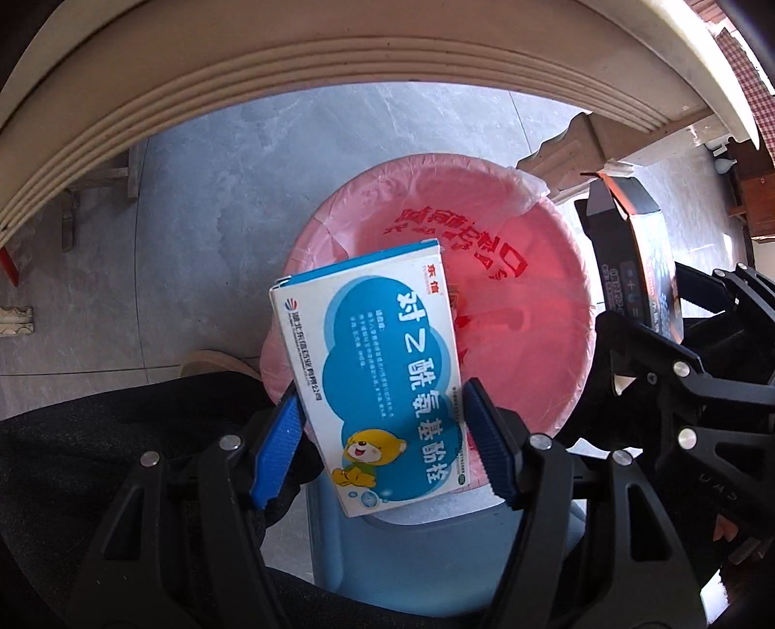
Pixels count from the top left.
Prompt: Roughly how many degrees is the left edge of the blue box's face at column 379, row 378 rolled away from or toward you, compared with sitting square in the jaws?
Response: toward by 9 degrees

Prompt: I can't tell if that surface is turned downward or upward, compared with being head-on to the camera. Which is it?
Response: down

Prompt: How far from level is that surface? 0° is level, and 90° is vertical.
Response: 9 degrees

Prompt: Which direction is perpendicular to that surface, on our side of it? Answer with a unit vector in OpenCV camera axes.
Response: [0.17, 0.18, -0.97]

